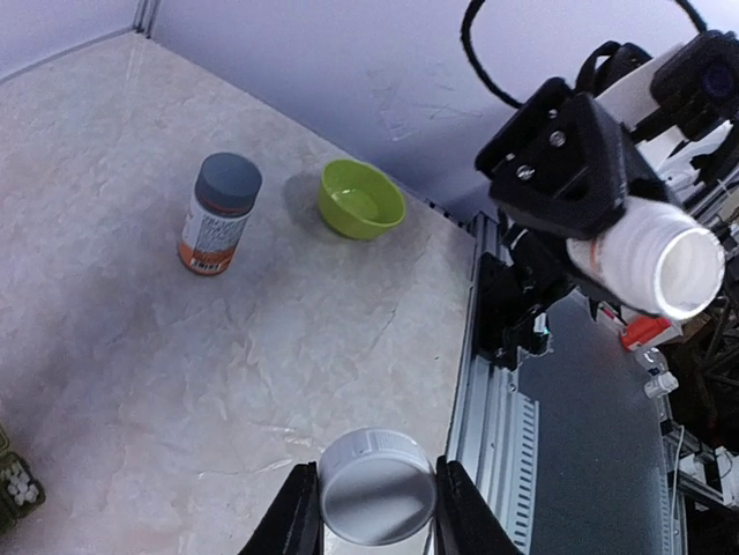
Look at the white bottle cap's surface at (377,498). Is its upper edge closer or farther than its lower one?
Closer.
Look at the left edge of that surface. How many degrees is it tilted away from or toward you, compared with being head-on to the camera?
Toward me by 4°.
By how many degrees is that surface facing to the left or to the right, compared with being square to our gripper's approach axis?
To the right by 3°.
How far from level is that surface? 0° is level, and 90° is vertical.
50°.
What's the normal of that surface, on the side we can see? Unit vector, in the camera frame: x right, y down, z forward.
[0.05, 0.09, -0.99]
